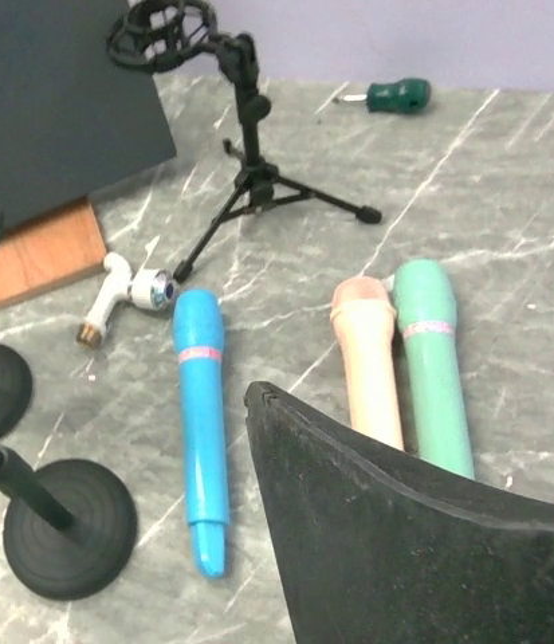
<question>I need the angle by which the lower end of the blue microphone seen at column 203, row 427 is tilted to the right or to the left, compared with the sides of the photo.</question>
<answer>3 deg to the right</answer>
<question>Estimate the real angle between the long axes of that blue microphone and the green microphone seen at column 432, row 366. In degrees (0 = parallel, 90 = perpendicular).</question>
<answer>7 deg</answer>
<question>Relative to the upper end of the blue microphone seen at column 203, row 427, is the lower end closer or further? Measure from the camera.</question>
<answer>closer</answer>
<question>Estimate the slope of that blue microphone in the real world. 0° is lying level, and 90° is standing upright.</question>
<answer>4 deg</answer>
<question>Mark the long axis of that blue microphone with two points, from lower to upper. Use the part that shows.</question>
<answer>column 212, row 577 and column 195, row 290</answer>
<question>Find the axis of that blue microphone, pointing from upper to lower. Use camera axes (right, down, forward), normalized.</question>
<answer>[0.12, 0.86, -0.49]</answer>
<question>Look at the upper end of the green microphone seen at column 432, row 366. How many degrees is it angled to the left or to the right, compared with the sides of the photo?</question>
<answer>7 deg to the left</answer>
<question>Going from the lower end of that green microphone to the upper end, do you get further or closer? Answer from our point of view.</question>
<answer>further</answer>
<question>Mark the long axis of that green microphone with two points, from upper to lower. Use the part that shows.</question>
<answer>column 418, row 259 and column 446, row 478</answer>
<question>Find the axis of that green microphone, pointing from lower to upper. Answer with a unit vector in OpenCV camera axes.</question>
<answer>[0.01, -0.88, 0.48]</answer>
